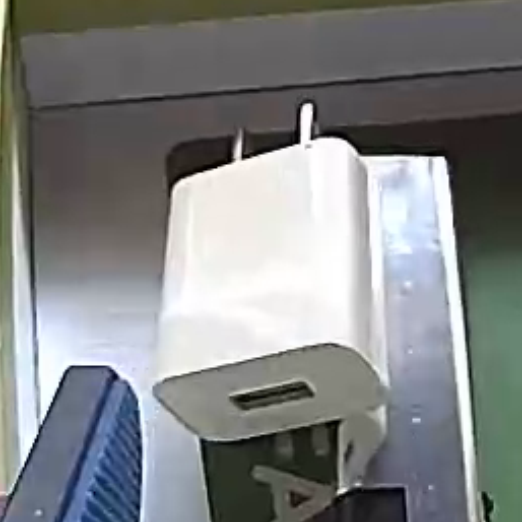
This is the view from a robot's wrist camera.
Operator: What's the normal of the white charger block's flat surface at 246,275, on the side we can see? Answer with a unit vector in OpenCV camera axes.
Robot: [-0.39, -0.57, -0.73]
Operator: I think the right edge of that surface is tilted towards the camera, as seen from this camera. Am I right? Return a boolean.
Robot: true
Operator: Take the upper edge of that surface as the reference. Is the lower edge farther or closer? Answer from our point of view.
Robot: closer
